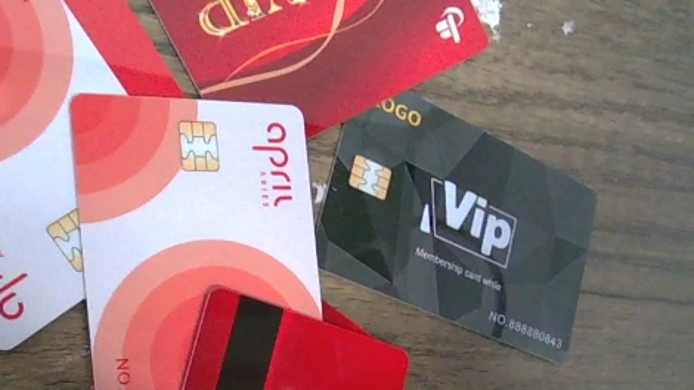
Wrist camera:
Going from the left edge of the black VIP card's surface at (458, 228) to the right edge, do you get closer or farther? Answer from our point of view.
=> farther
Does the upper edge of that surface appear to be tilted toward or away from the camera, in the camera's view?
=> away from the camera
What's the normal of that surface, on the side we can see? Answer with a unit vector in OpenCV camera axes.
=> x=0.51, y=-0.27, z=-0.82
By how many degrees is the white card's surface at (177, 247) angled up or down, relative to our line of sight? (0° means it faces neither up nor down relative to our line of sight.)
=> 13 degrees up
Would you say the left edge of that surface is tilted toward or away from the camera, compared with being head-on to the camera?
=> toward the camera
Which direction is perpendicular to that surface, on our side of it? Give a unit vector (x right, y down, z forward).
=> x=0.50, y=-0.28, z=-0.82
